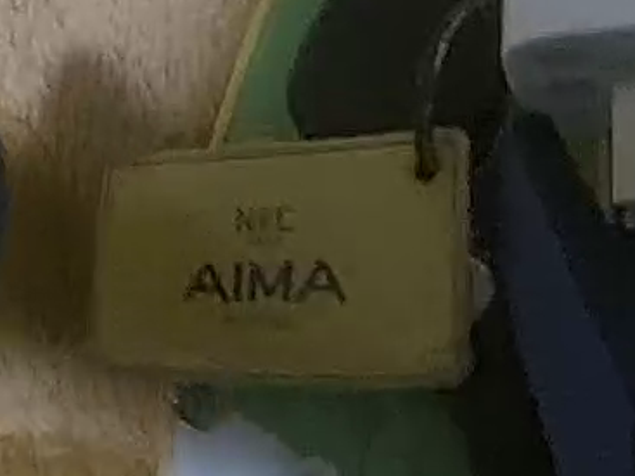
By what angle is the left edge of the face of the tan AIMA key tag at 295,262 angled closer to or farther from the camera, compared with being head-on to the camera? Farther by 23 degrees
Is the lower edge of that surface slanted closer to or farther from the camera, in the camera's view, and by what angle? Closer by 4 degrees
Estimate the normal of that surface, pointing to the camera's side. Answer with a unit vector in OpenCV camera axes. [-0.37, -0.09, -0.92]
